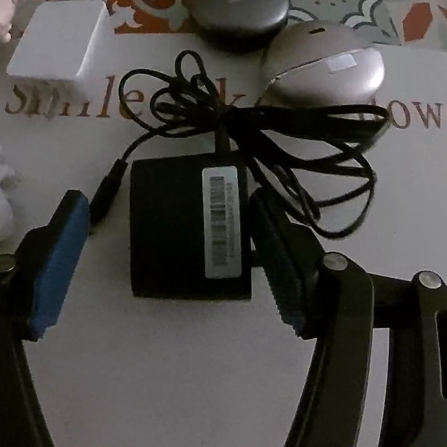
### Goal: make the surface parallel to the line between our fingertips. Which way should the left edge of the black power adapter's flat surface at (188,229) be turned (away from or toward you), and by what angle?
turn it toward me by 5°

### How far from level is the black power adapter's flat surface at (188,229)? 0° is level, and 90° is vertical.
7°

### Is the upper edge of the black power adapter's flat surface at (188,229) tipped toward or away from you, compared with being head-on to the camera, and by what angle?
away by 2°

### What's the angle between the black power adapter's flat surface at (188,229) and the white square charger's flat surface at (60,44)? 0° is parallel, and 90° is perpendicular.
7°

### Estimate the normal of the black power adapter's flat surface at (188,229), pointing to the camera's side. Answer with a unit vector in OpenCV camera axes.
x=0.07, y=-0.06, z=-1.00

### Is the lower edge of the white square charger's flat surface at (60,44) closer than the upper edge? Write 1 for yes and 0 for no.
1

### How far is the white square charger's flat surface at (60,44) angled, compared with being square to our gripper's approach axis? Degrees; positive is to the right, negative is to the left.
-10

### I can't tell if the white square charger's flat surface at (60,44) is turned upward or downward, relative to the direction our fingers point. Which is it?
up

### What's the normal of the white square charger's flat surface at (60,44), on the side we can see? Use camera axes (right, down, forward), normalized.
x=0.04, y=-0.17, z=-0.98

